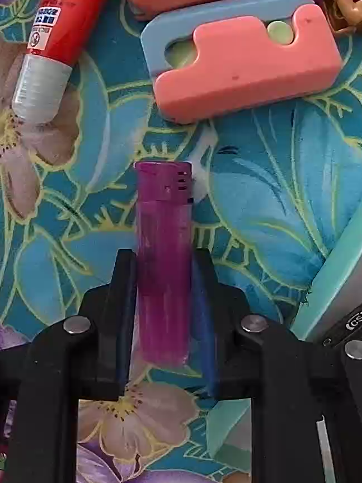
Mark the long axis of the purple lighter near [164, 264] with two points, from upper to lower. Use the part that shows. [164, 161] and [165, 366]
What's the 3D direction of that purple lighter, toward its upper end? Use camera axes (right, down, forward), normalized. [0.00, -0.97, -0.23]
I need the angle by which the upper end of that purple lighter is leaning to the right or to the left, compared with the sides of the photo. 0 deg.
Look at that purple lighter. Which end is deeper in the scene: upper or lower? Lower.
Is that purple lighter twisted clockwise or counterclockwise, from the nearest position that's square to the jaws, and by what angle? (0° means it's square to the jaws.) CCW by 1 deg.
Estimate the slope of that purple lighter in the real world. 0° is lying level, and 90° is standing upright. 0 deg.
